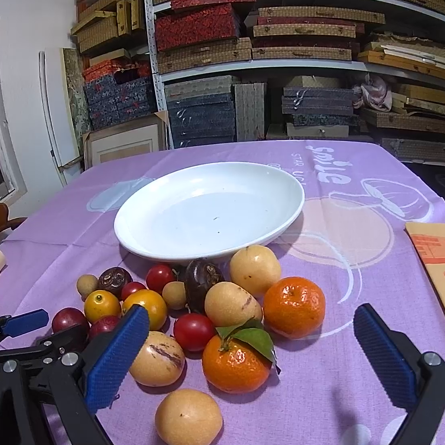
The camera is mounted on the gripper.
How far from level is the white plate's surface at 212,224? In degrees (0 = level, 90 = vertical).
0°
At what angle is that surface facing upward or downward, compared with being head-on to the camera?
58° up
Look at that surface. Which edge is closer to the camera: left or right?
right
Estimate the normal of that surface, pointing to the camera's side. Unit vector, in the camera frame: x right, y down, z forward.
(-0.14, -0.84, -0.52)
